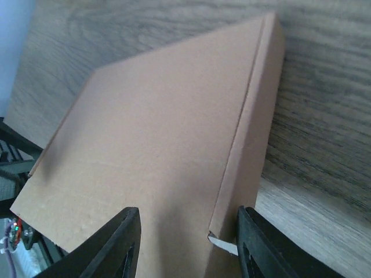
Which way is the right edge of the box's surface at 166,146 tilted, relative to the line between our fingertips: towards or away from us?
Towards.
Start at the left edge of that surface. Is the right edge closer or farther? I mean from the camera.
Closer.
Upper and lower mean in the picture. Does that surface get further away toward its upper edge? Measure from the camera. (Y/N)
Y
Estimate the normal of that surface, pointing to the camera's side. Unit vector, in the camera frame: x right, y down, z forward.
x=-0.55, y=-0.48, z=-0.69
